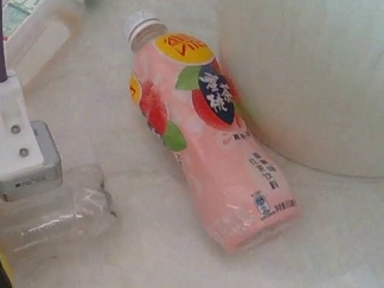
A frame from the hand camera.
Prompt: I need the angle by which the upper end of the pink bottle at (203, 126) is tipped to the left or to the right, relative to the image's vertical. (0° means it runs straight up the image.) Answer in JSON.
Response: {"direction": "left", "degrees": 30}

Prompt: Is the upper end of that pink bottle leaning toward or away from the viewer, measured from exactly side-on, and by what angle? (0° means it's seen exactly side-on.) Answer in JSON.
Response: {"direction": "away", "degrees": 25}

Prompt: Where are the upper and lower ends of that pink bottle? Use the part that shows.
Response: (137, 14) and (267, 236)

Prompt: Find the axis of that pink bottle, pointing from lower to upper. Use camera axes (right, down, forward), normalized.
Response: x=-0.46, y=-0.80, z=0.38

